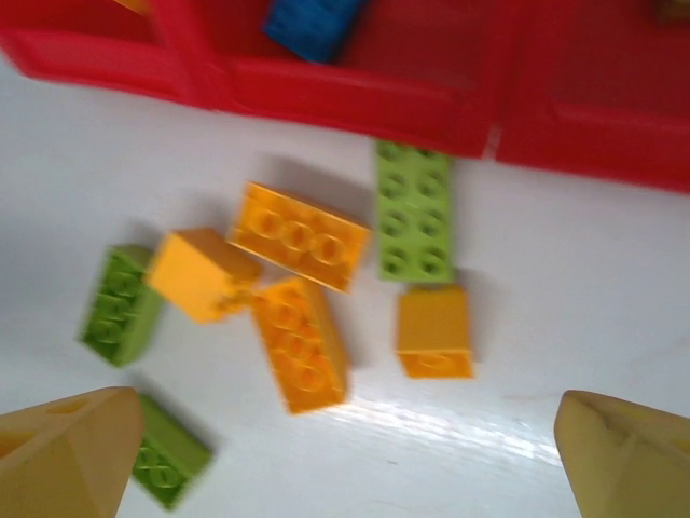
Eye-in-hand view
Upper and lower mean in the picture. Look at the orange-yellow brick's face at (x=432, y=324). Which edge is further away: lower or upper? Upper.
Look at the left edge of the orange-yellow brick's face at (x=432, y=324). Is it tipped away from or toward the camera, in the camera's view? Away.
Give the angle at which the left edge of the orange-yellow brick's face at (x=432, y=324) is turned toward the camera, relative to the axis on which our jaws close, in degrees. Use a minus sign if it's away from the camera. -18
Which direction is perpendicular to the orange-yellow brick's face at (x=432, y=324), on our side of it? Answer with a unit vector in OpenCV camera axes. x=-0.31, y=-0.60, z=-0.74
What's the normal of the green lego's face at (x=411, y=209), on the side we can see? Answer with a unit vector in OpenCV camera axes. x=-0.27, y=0.12, z=-0.95
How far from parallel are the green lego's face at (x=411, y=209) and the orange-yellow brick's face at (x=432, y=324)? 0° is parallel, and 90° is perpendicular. 44°.
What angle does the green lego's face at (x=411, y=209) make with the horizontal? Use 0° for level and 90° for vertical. 1°.
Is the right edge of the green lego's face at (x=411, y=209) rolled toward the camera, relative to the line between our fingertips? Yes.
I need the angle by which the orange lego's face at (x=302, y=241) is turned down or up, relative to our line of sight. Down by 4°.
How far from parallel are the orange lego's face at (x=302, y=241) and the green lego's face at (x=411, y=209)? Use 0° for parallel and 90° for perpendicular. 4°.
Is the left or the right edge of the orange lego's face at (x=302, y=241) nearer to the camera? Right.
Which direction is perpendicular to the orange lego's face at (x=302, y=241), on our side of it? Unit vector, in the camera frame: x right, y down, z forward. x=-0.33, y=0.11, z=-0.94
